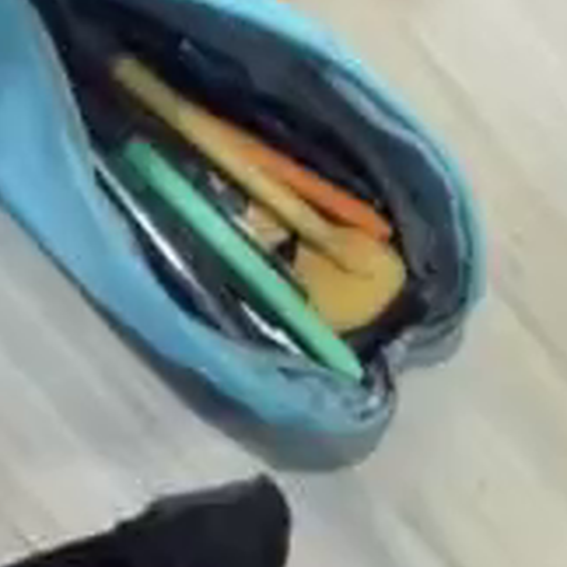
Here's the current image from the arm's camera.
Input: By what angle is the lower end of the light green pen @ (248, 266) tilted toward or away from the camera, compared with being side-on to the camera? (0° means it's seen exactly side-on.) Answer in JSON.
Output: {"direction": "toward", "degrees": 5}
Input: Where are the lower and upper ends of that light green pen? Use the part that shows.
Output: (359, 382) and (130, 142)
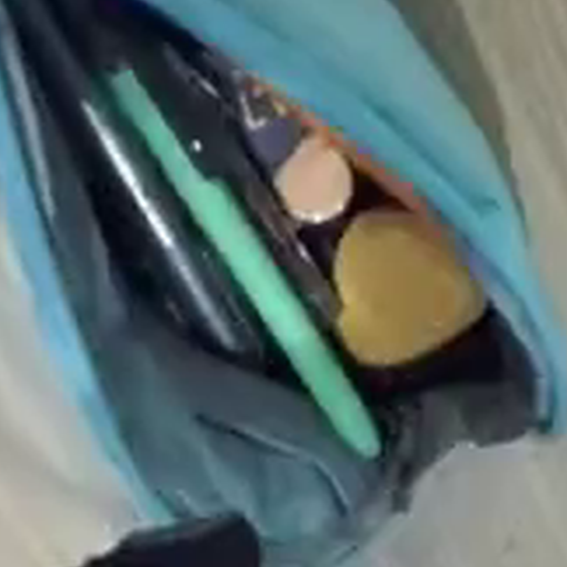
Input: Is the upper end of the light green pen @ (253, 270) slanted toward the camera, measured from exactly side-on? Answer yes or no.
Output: Yes.
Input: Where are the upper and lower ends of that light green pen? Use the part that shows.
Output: (118, 69) and (378, 455)
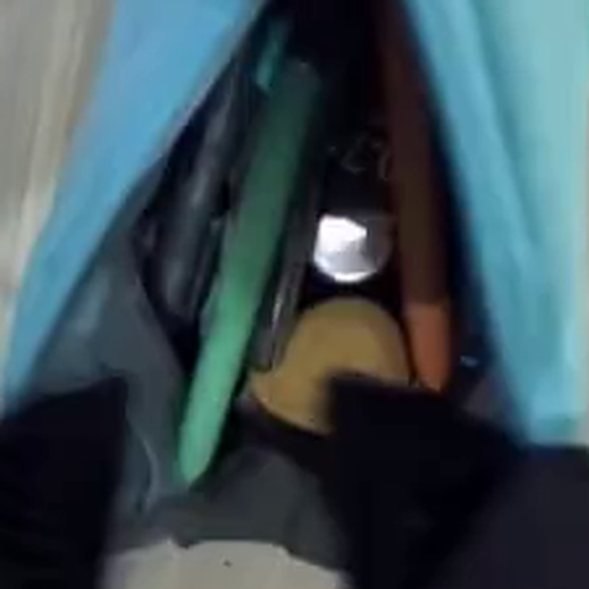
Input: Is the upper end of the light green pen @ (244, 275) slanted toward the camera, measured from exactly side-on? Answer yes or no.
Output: Yes.
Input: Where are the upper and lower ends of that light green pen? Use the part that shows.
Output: (302, 61) and (187, 483)
